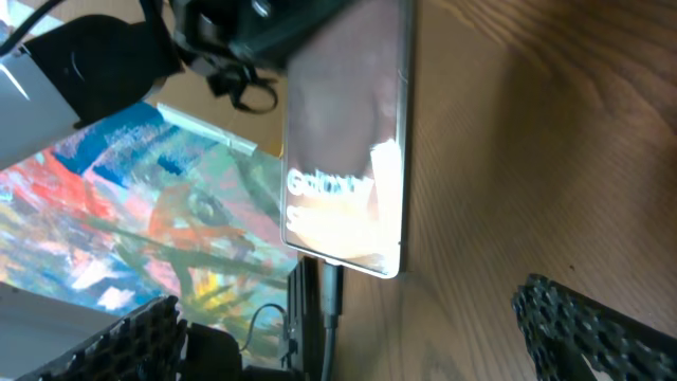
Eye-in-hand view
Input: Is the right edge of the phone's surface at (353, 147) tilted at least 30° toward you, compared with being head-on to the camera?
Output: yes
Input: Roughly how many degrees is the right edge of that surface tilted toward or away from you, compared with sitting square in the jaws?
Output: 45° toward me
